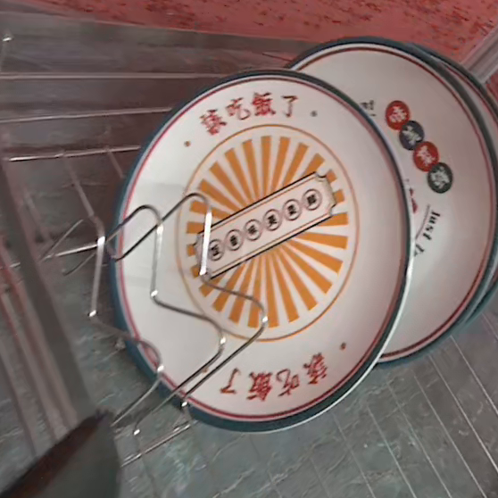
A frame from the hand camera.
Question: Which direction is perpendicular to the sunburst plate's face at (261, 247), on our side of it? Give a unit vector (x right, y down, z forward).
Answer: x=-0.48, y=-0.02, z=-0.87

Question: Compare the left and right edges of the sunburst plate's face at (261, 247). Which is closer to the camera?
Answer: the right edge

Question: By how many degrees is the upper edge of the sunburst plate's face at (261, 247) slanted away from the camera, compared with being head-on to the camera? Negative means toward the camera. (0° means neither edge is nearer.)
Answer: 1

